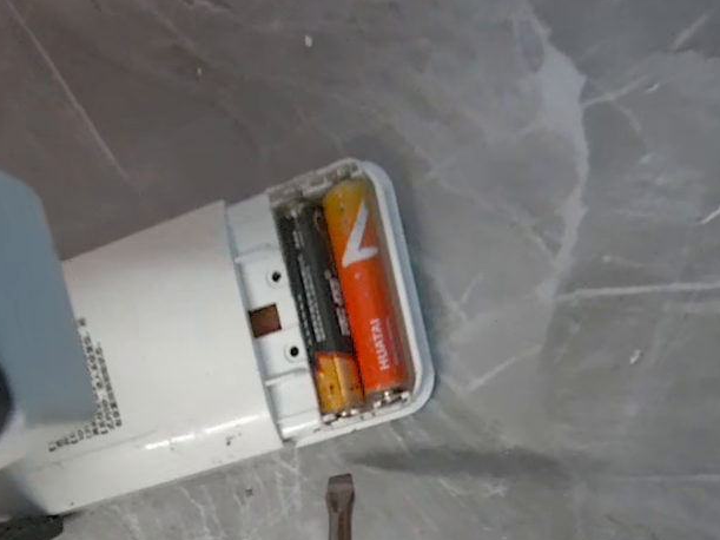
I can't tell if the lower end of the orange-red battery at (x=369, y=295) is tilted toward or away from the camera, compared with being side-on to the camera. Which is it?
toward the camera
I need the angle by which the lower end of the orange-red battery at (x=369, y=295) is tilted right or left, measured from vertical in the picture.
12 deg right
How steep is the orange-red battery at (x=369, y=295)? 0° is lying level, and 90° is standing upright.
8 deg
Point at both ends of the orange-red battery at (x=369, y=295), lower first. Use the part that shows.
(x=391, y=402) and (x=345, y=180)
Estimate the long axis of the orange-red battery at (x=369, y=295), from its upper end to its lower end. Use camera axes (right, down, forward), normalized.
[0.23, 0.94, -0.24]
